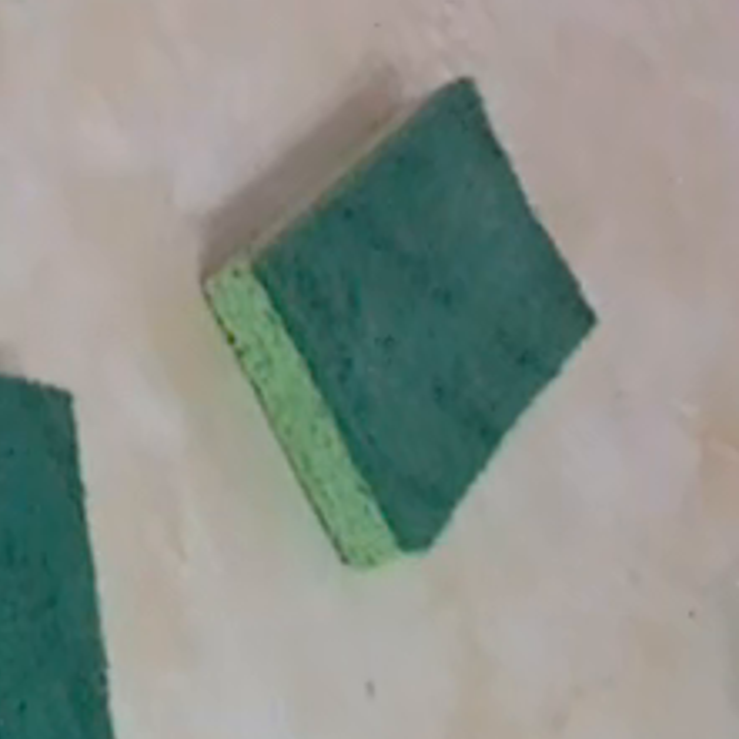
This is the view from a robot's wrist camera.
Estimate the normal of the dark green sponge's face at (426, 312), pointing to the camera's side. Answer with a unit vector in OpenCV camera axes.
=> (0.76, -0.29, -0.58)
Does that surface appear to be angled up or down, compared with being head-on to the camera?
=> Up
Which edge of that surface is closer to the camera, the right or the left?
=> The left edge
